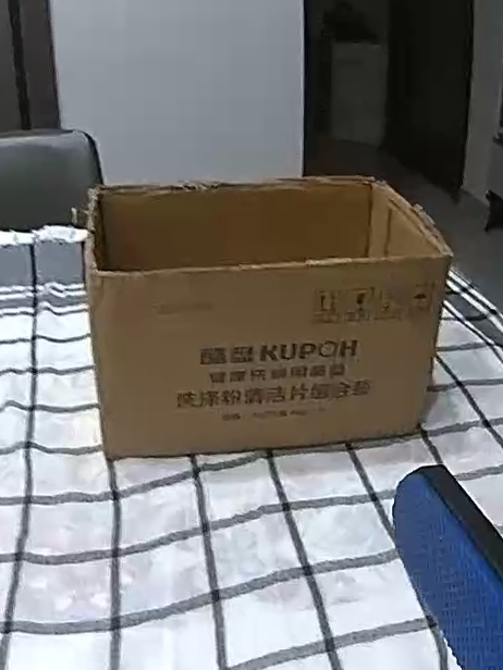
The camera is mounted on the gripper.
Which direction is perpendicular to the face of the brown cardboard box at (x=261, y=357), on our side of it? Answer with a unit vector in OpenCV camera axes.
x=0.16, y=0.55, z=-0.82
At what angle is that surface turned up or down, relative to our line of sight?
Down by 36 degrees.
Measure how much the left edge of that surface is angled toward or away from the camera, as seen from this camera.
Toward by 12 degrees.
